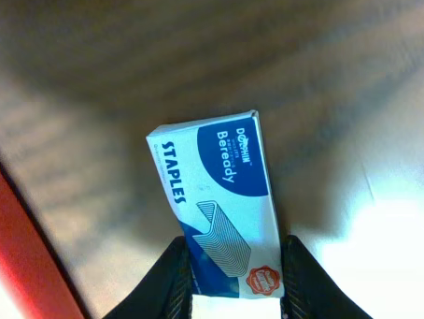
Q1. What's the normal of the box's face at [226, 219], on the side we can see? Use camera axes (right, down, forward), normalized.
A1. [-0.16, 0.28, -0.95]

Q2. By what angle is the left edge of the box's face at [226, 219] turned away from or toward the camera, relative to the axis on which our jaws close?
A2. Away from the camera by 5°

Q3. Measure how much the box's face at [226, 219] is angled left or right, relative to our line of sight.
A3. Left by 7°

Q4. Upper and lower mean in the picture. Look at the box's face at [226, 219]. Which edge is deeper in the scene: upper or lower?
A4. The lower edge

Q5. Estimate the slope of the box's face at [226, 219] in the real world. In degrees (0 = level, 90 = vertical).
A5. 3°

